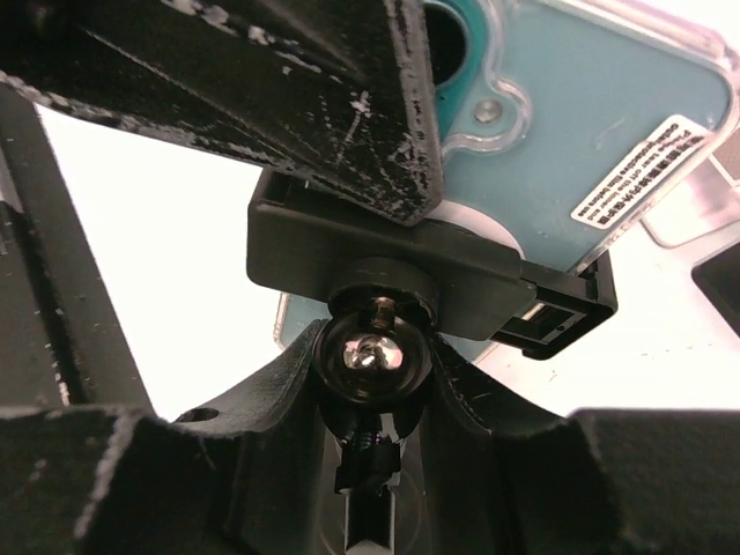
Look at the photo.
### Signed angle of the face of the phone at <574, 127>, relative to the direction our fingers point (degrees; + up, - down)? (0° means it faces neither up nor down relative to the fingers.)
-3

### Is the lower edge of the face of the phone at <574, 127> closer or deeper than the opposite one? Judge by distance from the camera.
Deeper

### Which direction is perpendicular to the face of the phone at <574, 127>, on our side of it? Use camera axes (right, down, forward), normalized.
[-0.20, 0.79, -0.58]

